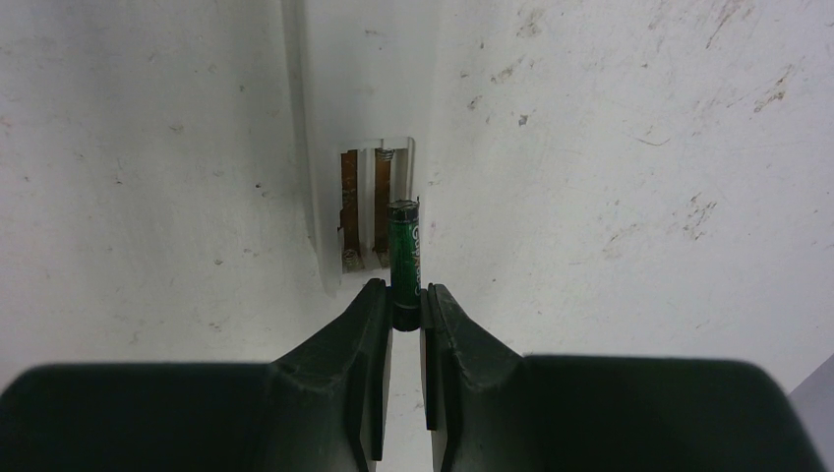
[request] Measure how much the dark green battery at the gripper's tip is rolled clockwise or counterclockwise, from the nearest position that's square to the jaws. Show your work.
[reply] Ends: upper (402, 199); lower (408, 331)
Axis, lower to upper (right, down, forward): [-0.03, -0.94, -0.33]
Fingers: [-0.01, -0.77, 0.64]
Result: CCW by 2 degrees
